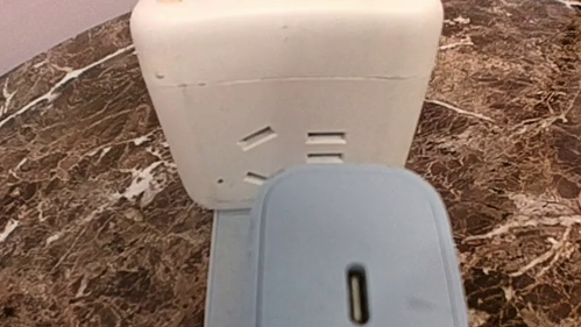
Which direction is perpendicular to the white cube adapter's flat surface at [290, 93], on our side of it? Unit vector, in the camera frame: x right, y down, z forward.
[0.01, 0.72, -0.70]
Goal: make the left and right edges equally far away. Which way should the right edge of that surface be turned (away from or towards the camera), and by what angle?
Turn it 1 degree towards the camera
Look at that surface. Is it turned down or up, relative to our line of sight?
Down
